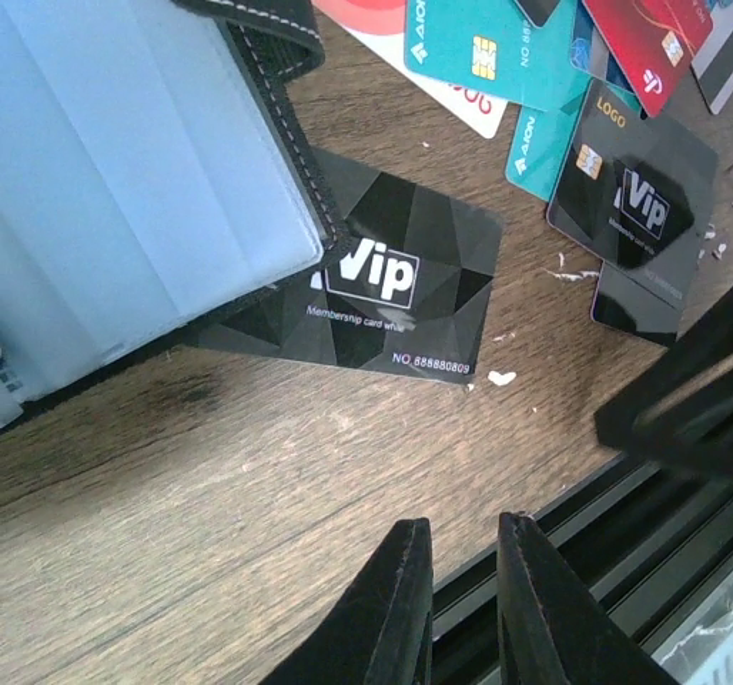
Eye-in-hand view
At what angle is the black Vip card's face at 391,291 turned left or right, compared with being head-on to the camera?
Right by 28 degrees
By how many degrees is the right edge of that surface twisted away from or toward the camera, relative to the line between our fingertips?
Away from the camera by 35 degrees
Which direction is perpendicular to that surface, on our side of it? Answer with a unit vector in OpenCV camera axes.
[0.43, 0.12, -0.90]
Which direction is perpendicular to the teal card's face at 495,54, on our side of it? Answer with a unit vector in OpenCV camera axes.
[0.42, 0.12, -0.90]
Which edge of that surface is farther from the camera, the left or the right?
The right edge
